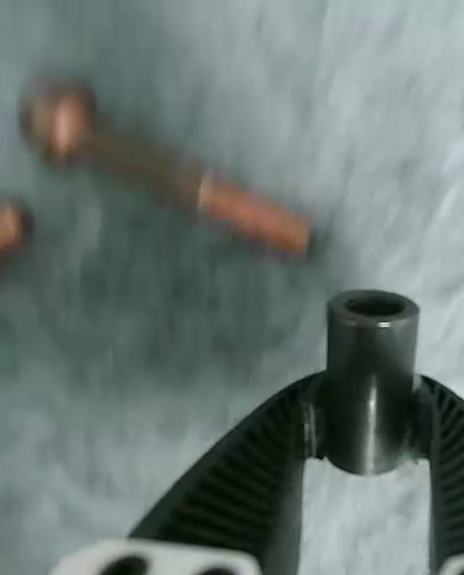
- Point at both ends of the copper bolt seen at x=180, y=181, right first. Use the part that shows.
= x=310, y=242 and x=21, y=106
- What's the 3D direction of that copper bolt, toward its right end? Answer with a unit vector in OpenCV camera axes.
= x=0.90, y=0.42, z=-0.12
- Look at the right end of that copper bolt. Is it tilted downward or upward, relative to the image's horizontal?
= down
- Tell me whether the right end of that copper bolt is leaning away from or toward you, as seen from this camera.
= toward
